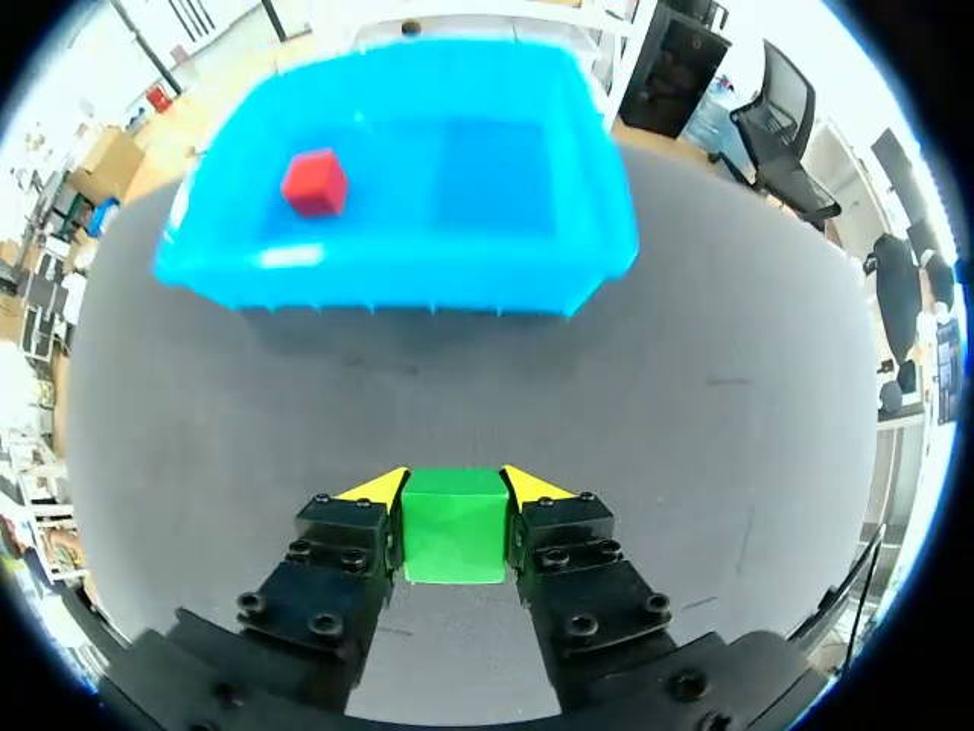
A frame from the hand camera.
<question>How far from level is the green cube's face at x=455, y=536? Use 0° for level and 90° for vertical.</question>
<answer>3 deg</answer>
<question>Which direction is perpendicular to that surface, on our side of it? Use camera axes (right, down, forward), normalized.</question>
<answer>(0.05, -0.09, -0.99)</answer>
